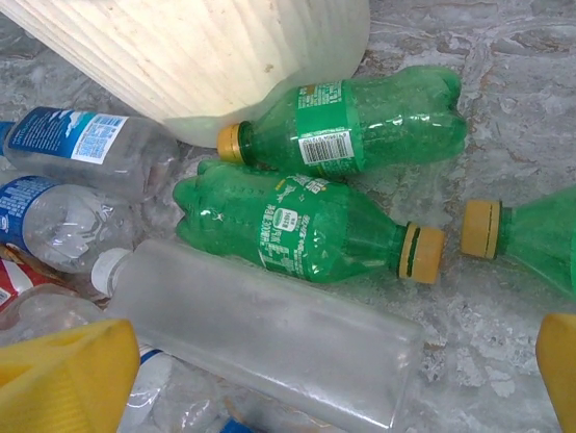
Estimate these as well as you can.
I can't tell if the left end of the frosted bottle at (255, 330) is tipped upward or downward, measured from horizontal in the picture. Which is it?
Up
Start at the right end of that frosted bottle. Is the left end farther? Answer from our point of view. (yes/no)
Yes
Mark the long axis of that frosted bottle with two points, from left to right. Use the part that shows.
(94, 266) and (411, 392)
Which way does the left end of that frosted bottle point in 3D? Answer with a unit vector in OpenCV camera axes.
x=-0.88, y=-0.26, z=0.39
